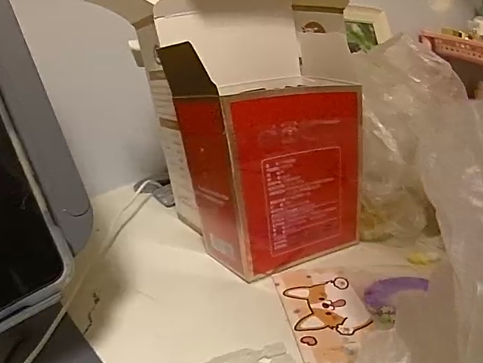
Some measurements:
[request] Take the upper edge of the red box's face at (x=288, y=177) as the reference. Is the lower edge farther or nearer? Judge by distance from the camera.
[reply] Farther
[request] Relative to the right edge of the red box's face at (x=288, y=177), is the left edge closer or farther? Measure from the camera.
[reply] Closer
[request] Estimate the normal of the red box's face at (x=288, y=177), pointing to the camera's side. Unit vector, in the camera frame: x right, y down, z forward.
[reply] [0.49, 0.22, -0.85]
